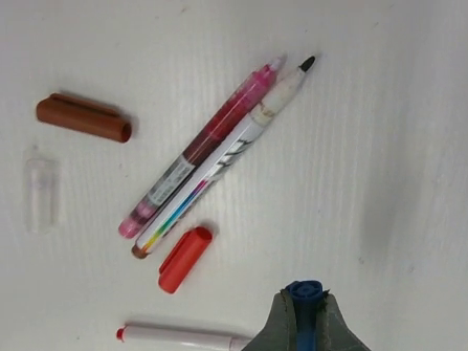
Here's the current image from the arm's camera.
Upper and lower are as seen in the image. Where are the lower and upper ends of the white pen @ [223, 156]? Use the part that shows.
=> [133, 254] and [315, 58]
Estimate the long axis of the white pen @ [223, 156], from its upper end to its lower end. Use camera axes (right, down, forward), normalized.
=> (-0.65, 0.67, 0.37)
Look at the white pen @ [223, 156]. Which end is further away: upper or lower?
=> Lower.
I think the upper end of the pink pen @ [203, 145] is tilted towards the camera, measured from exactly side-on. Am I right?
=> Yes.
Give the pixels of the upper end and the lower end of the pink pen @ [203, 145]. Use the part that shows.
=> [284, 55] and [122, 235]
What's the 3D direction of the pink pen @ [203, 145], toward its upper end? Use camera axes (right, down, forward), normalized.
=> (0.65, -0.66, -0.38)
